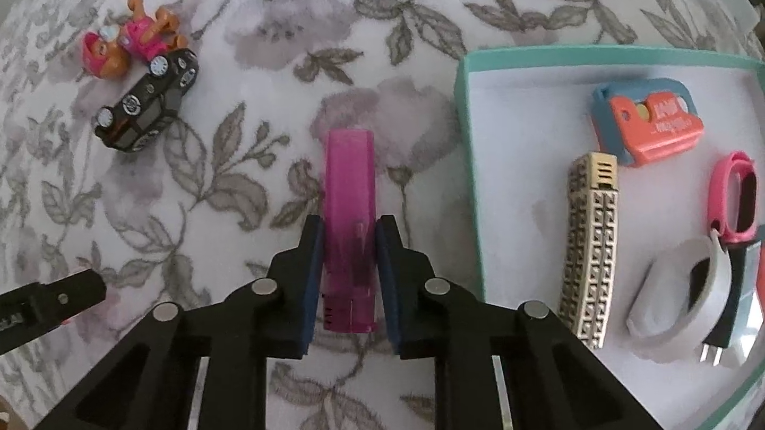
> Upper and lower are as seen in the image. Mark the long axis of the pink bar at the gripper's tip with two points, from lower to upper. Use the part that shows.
column 352, row 332 and column 348, row 129
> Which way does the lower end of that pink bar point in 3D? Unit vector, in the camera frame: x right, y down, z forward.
[0.04, 0.99, -0.11]
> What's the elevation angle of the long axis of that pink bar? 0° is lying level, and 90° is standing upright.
1 degree
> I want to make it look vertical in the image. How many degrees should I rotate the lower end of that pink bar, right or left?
turn it 1 degree left
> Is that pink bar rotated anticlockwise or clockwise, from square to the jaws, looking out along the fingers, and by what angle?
1 degree anticlockwise
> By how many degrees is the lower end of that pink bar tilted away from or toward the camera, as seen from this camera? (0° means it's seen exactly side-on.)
4 degrees toward the camera
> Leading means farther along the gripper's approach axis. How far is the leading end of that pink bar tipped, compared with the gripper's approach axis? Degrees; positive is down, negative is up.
-55
